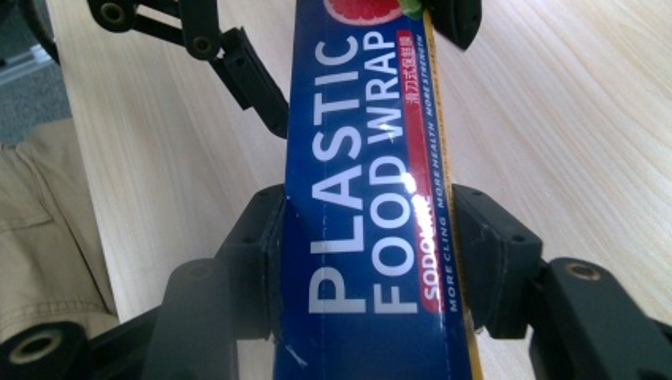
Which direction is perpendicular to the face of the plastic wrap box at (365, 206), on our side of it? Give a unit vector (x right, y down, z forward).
(-0.18, -0.37, -0.91)

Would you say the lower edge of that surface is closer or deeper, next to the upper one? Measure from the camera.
Closer

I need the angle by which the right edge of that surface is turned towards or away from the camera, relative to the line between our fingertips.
11° towards

